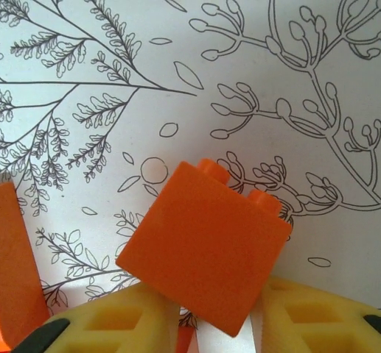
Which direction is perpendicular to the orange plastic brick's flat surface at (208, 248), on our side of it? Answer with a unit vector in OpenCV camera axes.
(-0.03, -0.05, -1.00)

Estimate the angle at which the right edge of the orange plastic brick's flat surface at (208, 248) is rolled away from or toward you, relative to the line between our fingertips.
away by 2 deg

